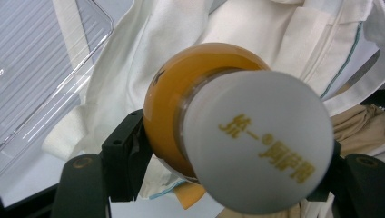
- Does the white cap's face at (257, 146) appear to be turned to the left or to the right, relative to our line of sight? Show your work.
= Normal (right, down, forward): (0.07, 0.03, -1.00)
Result: right
